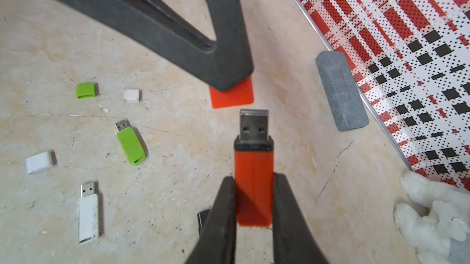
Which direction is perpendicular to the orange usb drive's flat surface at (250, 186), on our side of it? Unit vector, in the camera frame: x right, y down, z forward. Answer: (-0.07, 0.43, -0.90)
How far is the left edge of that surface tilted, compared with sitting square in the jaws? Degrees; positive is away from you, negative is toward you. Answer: -1
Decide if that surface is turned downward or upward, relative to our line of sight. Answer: Downward.
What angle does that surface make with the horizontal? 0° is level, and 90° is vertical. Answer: 45 degrees.
